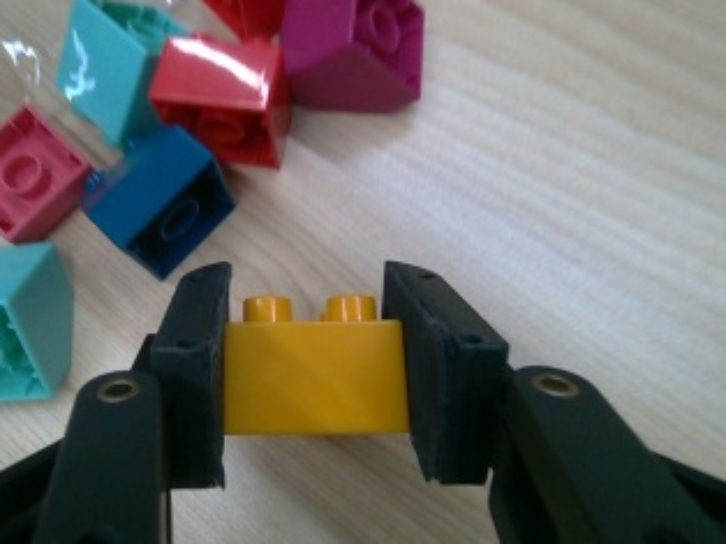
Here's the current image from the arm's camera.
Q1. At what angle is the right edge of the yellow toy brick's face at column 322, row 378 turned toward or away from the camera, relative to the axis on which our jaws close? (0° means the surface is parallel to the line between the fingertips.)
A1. 2 degrees toward.

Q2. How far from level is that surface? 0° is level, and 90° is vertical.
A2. 9 degrees.

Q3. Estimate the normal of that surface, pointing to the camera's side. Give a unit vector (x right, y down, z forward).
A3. x=0.17, y=-0.13, z=-0.98

